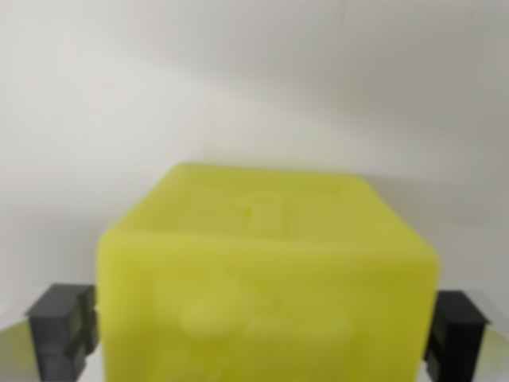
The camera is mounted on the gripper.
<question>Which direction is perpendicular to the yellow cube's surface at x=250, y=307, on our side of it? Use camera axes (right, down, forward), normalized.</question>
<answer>x=-0.02, y=0.27, z=-0.96</answer>
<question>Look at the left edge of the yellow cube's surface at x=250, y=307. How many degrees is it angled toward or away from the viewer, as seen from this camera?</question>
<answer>2° away</answer>
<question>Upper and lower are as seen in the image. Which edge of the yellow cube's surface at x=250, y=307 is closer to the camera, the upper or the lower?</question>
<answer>upper</answer>
